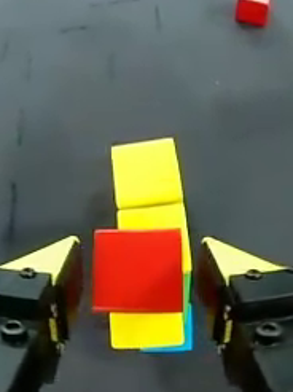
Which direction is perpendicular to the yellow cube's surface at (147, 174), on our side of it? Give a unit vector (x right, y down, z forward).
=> (-0.07, -0.28, -0.96)
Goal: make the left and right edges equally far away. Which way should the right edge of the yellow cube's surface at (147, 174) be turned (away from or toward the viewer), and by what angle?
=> Turn it 4 degrees away from the viewer
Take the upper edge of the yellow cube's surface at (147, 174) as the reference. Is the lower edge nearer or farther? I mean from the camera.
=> Nearer
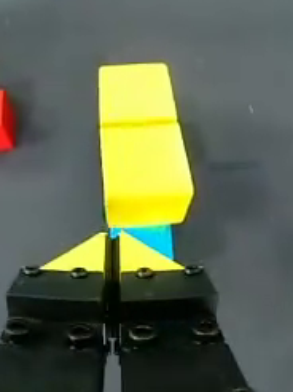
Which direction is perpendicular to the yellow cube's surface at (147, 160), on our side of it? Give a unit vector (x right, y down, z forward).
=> (0.04, -0.37, -0.93)
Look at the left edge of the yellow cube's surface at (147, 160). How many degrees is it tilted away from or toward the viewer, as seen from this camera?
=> 3 degrees toward
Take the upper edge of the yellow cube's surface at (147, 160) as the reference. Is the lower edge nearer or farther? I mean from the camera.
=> Nearer
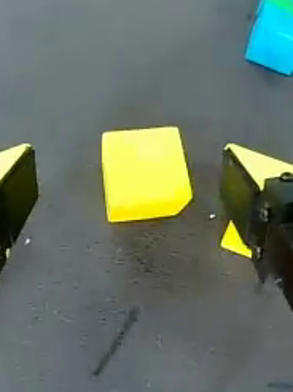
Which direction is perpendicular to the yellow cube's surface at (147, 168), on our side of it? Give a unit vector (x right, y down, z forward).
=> (0.10, -0.22, -0.97)
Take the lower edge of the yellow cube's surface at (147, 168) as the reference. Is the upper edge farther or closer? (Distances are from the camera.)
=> Farther
